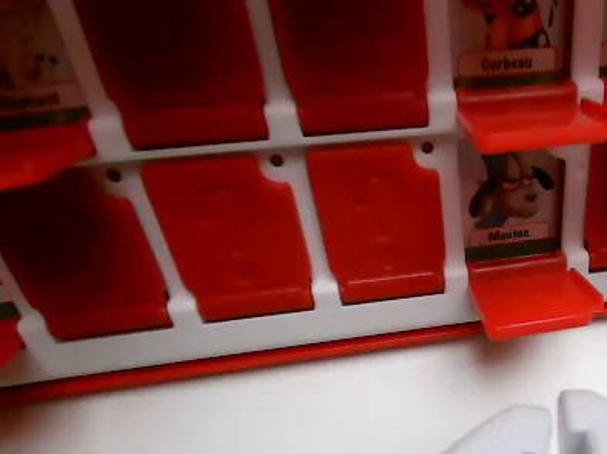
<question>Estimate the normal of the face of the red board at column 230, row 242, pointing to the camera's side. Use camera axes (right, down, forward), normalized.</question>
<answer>[-0.10, 0.35, -0.93]</answer>
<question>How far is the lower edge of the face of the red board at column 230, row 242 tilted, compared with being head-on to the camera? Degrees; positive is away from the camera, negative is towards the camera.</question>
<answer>23</answer>
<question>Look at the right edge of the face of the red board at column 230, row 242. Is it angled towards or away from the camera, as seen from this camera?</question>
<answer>Towards.</answer>
